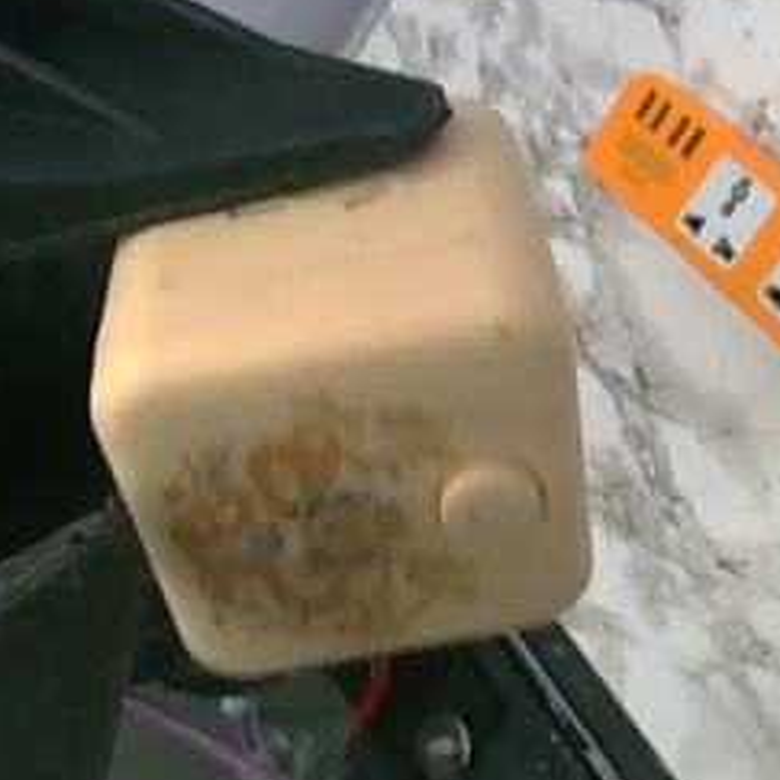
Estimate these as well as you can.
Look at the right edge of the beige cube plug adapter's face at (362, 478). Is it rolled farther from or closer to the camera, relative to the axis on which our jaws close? Farther.
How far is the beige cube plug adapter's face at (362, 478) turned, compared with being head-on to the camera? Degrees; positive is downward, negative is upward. 42
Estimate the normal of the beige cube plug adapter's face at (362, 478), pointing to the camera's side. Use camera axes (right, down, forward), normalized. (0.04, 0.61, -0.79)
